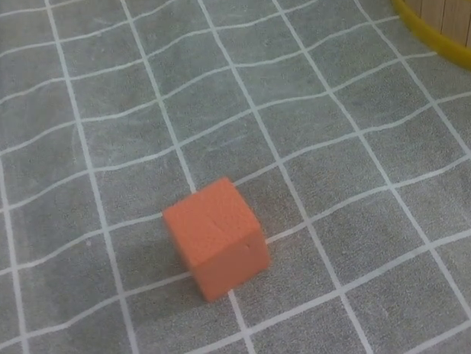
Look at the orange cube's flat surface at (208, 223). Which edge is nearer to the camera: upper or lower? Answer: The lower edge.
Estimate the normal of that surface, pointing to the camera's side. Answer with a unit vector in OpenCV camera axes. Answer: (-0.11, -0.58, -0.80)
